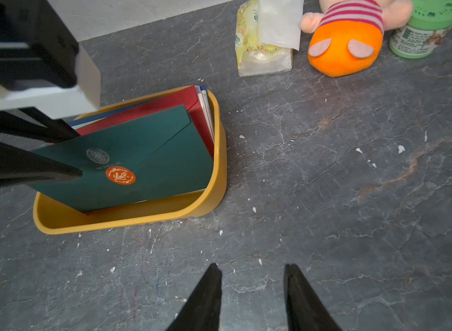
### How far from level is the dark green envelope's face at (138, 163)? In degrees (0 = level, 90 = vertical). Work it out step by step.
Normal (right, down, forward): [0.02, 0.70, -0.72]
Up: [-0.33, -0.37, -0.87]
Result: 69°

